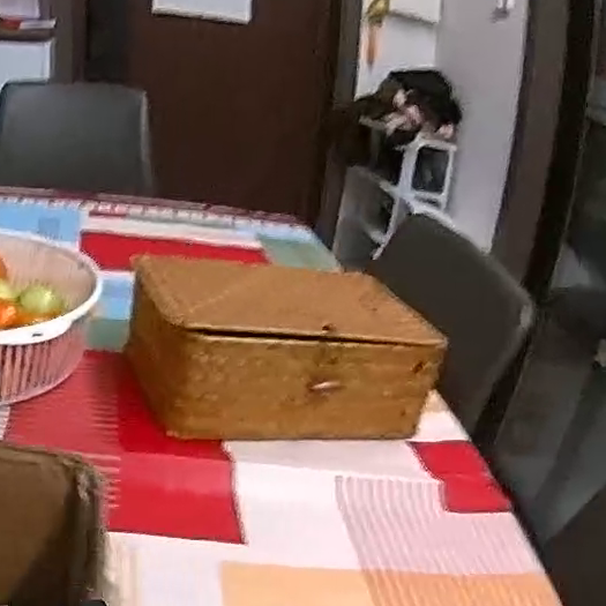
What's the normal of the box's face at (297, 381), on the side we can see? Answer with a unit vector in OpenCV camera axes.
x=0.42, y=0.37, z=-0.83
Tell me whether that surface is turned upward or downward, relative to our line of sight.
downward
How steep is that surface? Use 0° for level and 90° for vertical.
88°
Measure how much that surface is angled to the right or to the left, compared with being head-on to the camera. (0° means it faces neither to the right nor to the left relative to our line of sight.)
to the right by 27°
